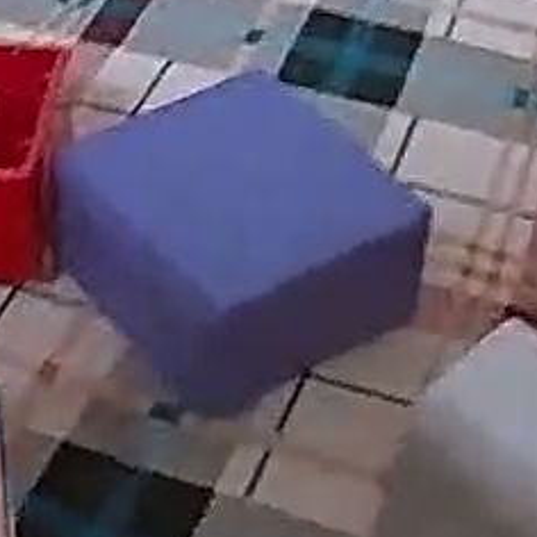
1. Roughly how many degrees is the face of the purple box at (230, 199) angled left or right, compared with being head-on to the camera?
5 deg right.
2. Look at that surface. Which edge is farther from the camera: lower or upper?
Upper.
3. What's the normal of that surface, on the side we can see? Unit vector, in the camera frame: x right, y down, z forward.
x=0.08, y=-0.73, z=-0.68
